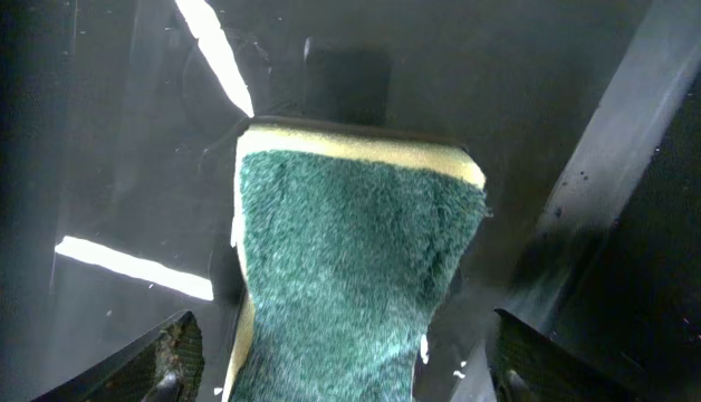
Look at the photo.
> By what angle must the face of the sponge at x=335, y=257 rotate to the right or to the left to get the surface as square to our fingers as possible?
turn it right by 1 deg
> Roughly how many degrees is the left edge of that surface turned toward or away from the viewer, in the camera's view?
away by 2 deg
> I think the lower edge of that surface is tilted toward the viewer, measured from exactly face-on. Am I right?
no
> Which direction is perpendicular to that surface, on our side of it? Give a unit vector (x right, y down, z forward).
x=0.00, y=0.32, z=-0.95
